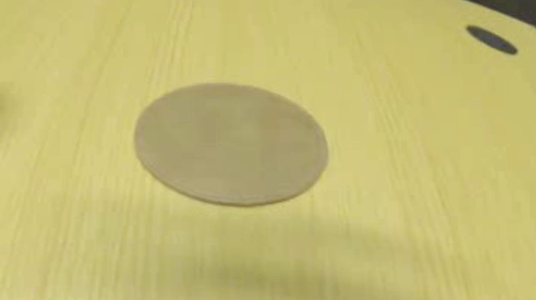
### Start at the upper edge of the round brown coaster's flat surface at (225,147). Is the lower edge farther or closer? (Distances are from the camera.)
Closer.

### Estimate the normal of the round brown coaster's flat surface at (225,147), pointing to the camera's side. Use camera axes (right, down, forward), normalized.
[0.16, -0.71, -0.68]

